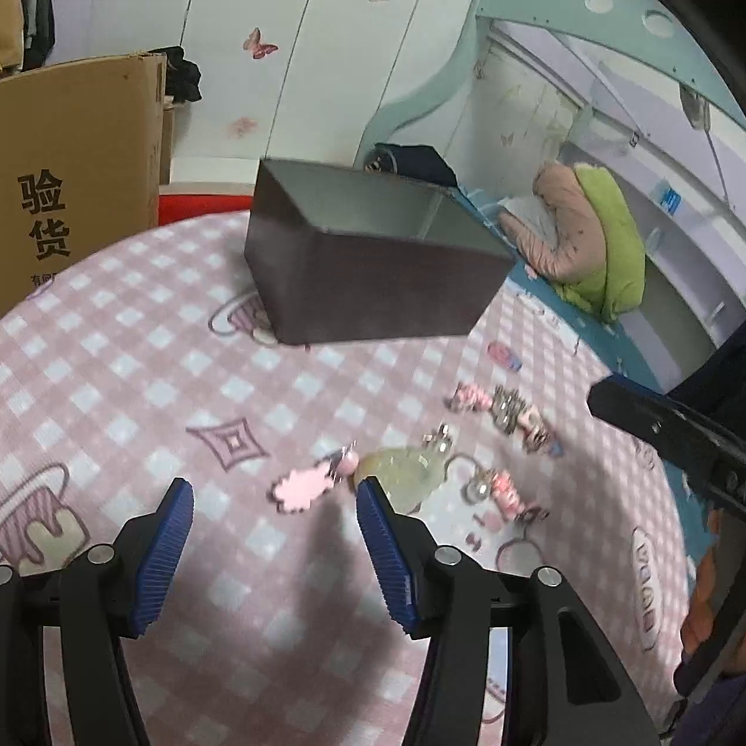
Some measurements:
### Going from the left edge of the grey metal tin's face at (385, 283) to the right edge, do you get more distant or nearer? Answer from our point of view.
more distant

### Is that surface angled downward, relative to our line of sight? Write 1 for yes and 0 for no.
1

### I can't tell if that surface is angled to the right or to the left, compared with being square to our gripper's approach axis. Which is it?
right

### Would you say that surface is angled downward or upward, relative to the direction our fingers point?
down

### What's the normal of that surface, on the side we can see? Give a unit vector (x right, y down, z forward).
[0.40, 0.78, -0.49]

